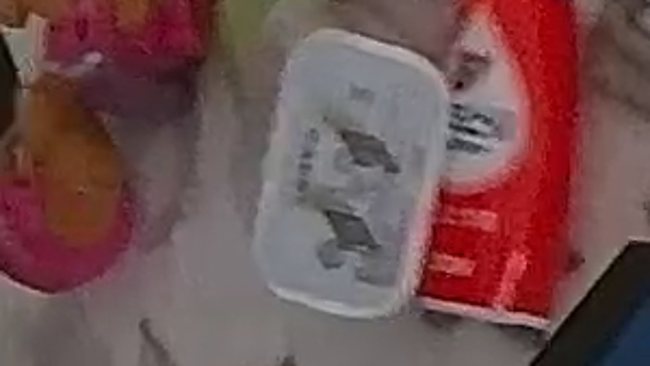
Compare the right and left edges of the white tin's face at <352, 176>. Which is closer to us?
The left edge.
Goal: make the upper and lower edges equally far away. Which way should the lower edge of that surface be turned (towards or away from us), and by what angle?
Turn it towards us by 14 deg.
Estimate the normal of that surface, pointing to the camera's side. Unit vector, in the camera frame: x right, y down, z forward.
x=0.15, y=0.24, z=-0.96
